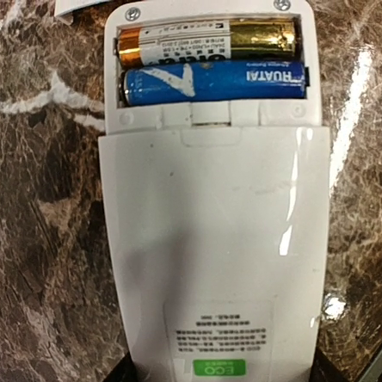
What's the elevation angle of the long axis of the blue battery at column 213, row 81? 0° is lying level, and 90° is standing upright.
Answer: 2 deg
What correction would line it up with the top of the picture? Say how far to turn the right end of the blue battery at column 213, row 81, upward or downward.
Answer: turn it 3 deg down
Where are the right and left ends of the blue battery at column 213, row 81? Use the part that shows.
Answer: column 304, row 79 and column 122, row 90
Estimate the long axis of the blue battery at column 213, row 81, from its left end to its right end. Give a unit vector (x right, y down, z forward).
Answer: x=0.99, y=-0.04, z=-0.15
